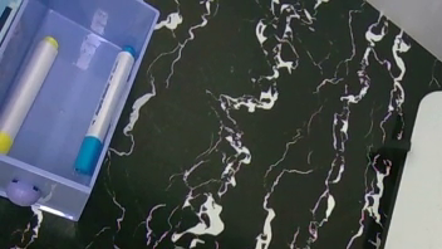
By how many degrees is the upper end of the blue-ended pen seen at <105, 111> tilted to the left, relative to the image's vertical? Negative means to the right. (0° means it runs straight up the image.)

-21

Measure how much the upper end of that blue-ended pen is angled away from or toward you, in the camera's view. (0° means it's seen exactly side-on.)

26 degrees away from me

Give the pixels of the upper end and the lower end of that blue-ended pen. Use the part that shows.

<130, 47> and <81, 174>

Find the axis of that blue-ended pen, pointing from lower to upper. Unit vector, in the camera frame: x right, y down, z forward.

(0.30, -0.82, 0.49)

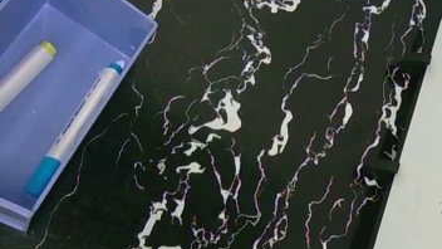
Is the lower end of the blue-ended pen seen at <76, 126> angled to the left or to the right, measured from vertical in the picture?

to the left

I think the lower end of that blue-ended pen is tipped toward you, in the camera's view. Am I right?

yep

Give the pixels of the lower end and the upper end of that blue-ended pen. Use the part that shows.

<31, 194> and <119, 59>

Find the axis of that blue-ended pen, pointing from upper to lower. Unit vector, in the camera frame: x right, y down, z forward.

(-0.45, 0.81, -0.38)

